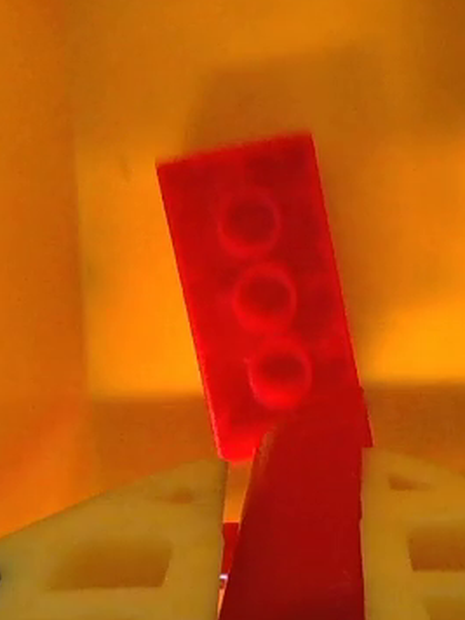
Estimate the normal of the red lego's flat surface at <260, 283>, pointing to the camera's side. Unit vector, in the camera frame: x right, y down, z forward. [-0.08, 0.11, -0.99]
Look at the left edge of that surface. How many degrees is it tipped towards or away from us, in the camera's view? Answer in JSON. {"direction": "away", "degrees": 2}
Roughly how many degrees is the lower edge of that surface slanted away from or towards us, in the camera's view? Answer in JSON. {"direction": "away", "degrees": 4}
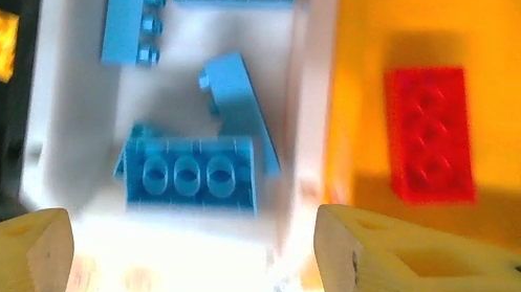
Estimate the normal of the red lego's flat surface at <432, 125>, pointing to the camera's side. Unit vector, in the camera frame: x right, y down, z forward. [-0.01, 0.13, -0.99]
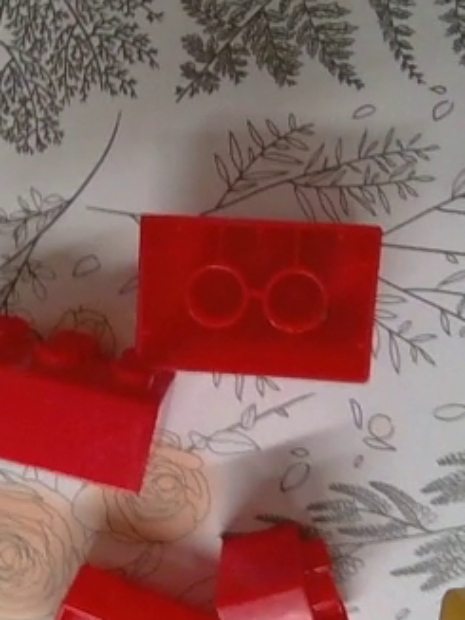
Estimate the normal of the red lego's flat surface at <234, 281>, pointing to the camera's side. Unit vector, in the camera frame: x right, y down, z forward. [-0.05, 0.08, -1.00]
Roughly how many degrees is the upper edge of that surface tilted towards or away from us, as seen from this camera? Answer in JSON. {"direction": "towards", "degrees": 2}
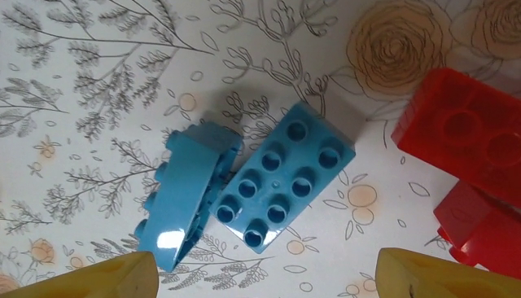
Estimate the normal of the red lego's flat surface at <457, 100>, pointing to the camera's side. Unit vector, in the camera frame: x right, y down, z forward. [-0.20, 0.31, -0.93]
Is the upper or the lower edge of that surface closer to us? Upper
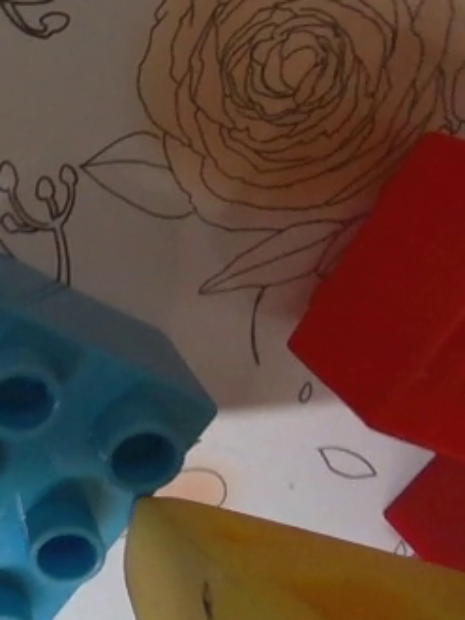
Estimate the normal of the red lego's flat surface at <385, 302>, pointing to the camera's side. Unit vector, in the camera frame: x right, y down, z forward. [-0.79, -0.26, -0.56]
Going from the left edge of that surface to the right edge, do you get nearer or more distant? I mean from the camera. Nearer
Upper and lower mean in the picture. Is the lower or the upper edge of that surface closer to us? Lower
